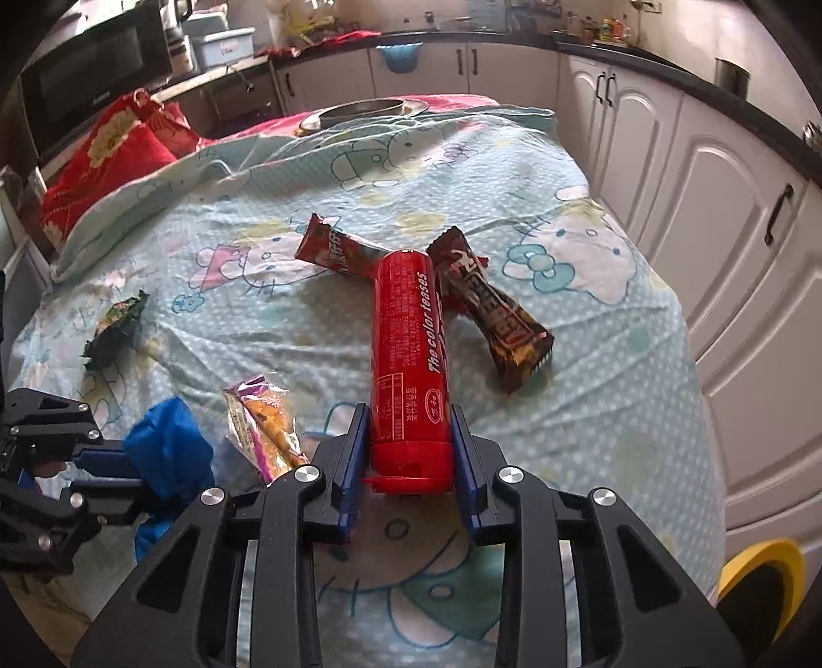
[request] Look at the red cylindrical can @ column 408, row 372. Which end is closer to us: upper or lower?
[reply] The lower end.
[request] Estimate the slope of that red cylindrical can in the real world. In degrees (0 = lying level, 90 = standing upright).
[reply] 5°.
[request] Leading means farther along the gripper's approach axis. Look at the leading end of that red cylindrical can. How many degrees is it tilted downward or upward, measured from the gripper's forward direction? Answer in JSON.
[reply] {"direction": "up", "degrees": 45}
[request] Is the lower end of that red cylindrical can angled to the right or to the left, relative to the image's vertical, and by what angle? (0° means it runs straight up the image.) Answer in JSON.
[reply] {"direction": "right", "degrees": 2}
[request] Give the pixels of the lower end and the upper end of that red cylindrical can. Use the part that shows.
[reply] column 413, row 494 and column 403, row 250
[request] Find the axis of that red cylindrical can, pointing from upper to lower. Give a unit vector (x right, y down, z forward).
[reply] x=0.04, y=0.86, z=-0.50
